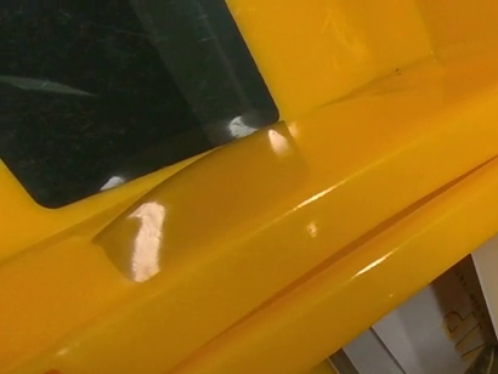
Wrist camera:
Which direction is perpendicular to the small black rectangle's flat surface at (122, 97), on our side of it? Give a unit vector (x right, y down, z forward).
x=0.24, y=0.04, z=-0.97

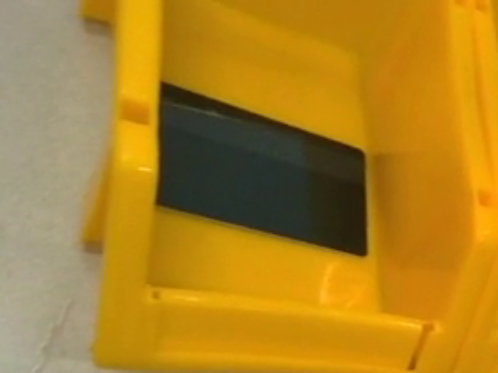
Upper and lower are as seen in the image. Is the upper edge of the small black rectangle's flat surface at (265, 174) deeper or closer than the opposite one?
deeper

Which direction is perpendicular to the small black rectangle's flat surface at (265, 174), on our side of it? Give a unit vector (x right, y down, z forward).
x=0.30, y=-0.49, z=-0.82

